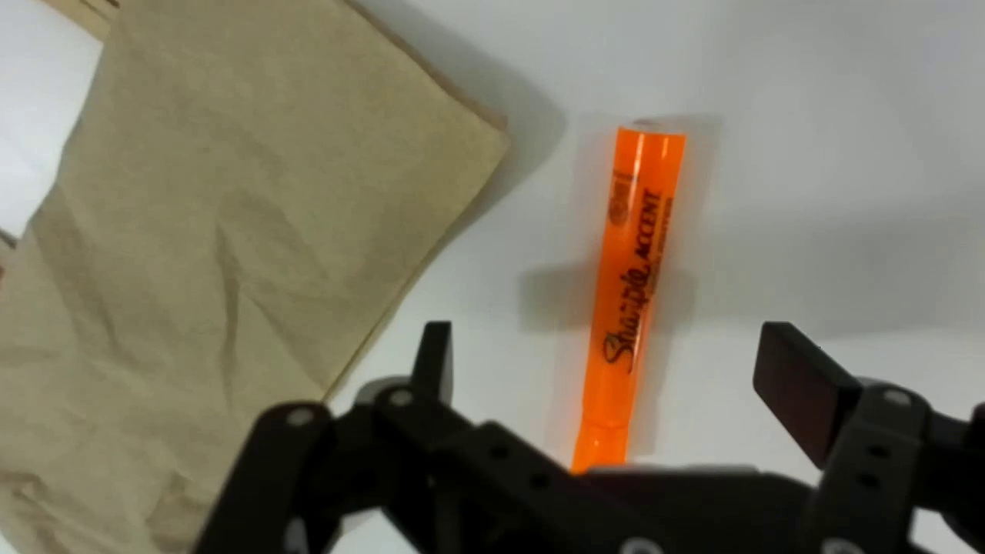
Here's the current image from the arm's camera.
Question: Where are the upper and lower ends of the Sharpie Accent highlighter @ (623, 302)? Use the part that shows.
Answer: (653, 128) and (594, 476)

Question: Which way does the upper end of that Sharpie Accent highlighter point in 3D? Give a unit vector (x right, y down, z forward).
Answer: x=0.07, y=-0.92, z=-0.38

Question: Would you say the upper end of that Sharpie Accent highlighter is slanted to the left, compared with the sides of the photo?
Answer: No.

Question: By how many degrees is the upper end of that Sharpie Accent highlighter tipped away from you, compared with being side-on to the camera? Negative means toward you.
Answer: -25

